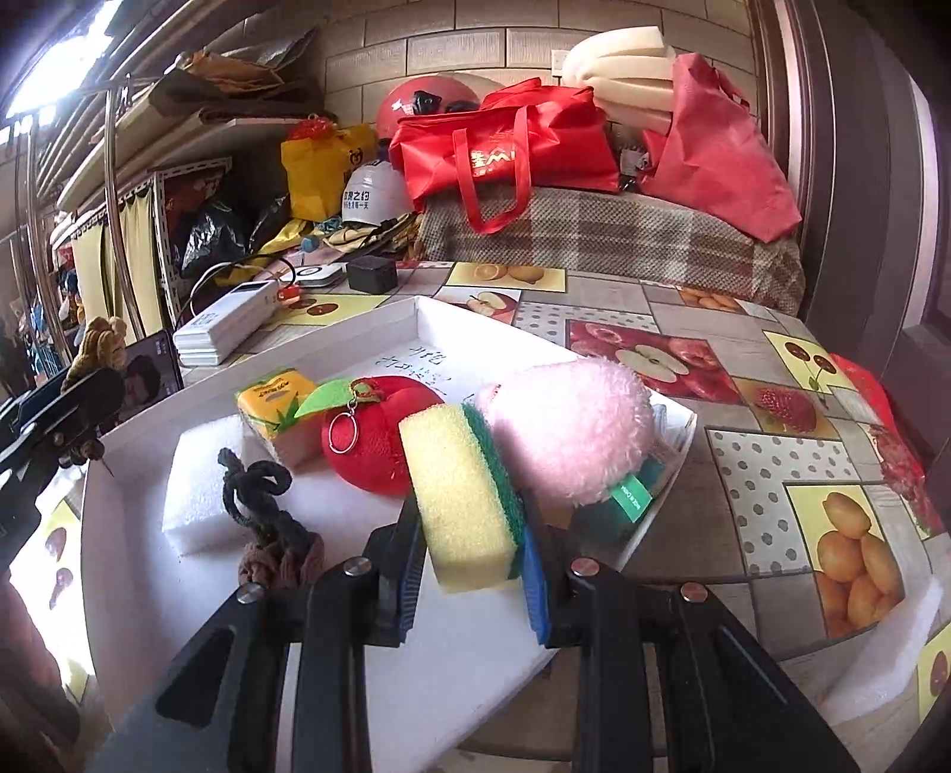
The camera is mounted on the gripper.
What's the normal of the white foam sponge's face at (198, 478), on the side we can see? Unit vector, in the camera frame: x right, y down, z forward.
[0.01, -0.83, -0.56]

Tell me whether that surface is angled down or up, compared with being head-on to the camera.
Up

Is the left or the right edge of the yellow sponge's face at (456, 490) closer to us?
Right

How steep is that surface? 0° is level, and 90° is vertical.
22 degrees

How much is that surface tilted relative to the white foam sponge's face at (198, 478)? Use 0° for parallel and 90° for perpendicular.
23 degrees

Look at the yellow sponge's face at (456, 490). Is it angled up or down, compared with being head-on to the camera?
Up

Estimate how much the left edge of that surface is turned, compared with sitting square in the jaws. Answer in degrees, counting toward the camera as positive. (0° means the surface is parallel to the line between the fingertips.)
-14

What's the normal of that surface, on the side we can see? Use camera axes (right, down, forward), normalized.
[-0.23, -0.60, -0.77]

